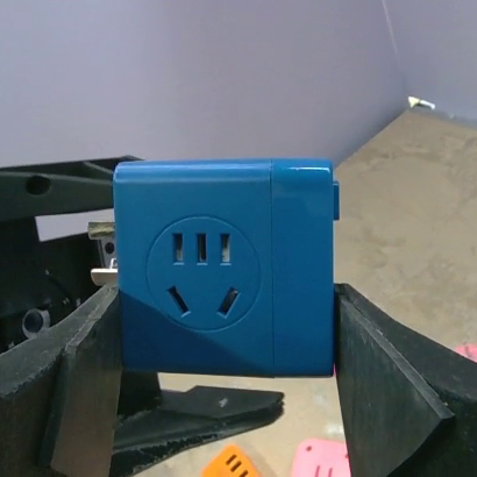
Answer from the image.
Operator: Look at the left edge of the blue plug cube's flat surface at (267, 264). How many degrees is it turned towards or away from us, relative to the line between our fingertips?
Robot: 6° away
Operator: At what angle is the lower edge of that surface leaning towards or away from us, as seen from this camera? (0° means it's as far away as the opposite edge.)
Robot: 7° away
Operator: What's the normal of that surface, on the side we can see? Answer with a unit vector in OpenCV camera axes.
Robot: x=-0.11, y=0.08, z=-0.99
